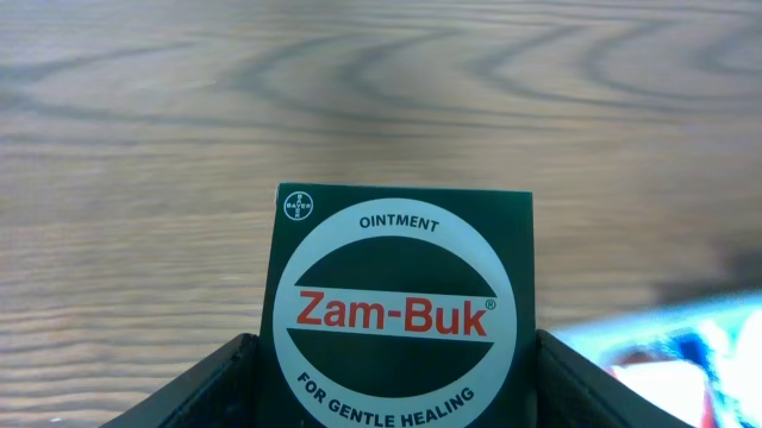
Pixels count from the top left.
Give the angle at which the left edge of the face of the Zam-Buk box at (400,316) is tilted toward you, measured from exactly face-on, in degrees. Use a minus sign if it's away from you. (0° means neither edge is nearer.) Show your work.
Normal (right, down, forward): [-0.07, -0.24, -0.97]
Result: -1
